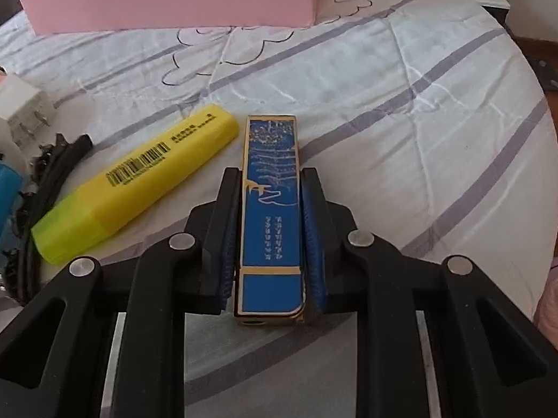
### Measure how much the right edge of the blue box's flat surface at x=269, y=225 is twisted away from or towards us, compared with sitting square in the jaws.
Away by 1 degree.

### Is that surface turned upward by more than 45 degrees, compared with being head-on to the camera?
No.

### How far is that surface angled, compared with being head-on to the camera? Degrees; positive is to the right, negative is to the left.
2

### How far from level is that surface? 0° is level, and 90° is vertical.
9 degrees.

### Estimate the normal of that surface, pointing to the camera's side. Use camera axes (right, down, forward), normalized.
x=0.05, y=-0.58, z=-0.81

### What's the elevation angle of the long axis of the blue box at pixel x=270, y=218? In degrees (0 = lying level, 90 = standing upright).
6 degrees.

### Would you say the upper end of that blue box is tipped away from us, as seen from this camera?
Yes.

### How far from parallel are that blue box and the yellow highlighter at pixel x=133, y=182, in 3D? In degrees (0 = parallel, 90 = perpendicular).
43 degrees.

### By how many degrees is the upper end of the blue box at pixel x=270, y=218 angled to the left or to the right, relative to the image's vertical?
Right by 1 degree.

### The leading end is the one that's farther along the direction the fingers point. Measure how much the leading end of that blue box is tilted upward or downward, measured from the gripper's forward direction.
Up by 20 degrees.

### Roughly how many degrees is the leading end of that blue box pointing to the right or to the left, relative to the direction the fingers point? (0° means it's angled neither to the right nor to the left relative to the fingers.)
Right by 1 degree.

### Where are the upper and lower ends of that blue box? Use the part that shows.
x=271, y=115 and x=269, y=319

